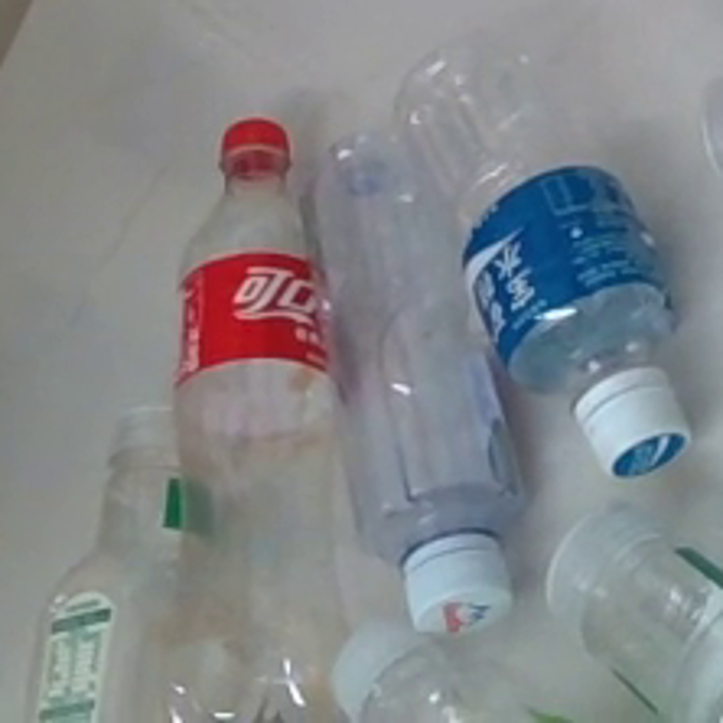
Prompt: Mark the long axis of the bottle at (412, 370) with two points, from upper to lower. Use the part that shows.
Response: (369, 133) and (459, 632)

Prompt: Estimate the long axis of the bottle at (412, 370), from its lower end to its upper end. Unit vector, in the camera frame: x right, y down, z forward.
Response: (-0.14, -0.87, 0.48)

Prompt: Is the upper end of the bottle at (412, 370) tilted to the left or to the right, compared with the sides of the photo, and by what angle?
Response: 10° to the left

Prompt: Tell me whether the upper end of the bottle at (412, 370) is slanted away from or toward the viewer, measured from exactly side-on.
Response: away from the viewer

